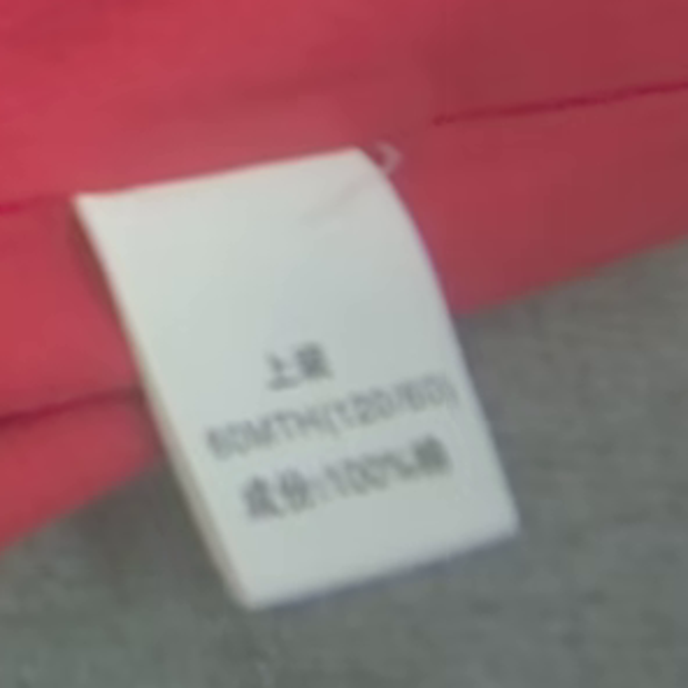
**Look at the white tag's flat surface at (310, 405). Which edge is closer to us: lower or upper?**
The lower edge

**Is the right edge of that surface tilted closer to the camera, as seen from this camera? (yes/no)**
No

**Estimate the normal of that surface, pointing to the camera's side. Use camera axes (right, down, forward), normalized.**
[0.46, -0.34, -0.82]

